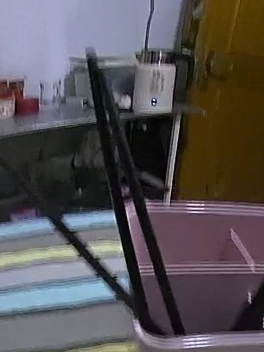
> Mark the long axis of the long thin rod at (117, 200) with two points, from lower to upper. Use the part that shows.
(146, 324) and (94, 78)
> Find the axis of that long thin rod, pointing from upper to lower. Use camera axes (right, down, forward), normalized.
x=0.18, y=0.94, z=0.28
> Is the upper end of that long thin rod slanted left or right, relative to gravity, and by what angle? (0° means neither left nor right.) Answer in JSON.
{"direction": "left", "degrees": 13}
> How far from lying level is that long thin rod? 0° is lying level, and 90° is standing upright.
77°
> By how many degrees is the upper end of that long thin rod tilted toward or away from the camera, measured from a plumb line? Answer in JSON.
{"direction": "away", "degrees": 3}
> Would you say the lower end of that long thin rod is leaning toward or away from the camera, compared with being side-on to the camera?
Away
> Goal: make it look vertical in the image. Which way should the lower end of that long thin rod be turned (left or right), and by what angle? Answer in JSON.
{"turn": "left", "degrees": 12}
